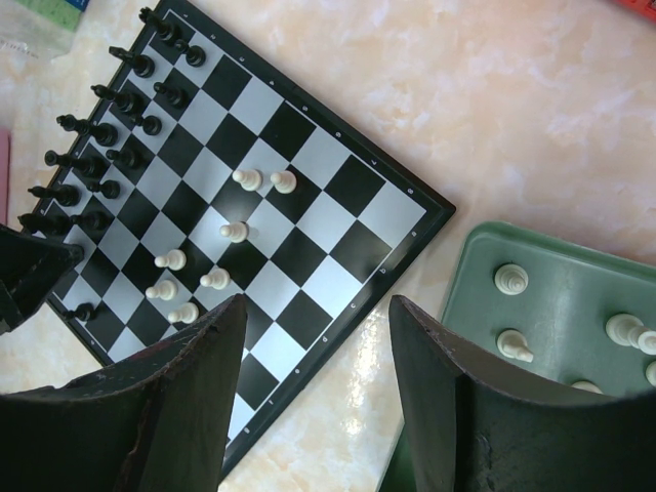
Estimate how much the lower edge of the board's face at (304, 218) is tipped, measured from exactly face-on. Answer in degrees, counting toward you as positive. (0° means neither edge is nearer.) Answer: 4
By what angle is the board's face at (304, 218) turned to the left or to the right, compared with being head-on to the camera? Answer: left by 20 degrees
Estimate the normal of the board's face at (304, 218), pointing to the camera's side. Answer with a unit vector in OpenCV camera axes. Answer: [-0.28, 0.01, -0.96]
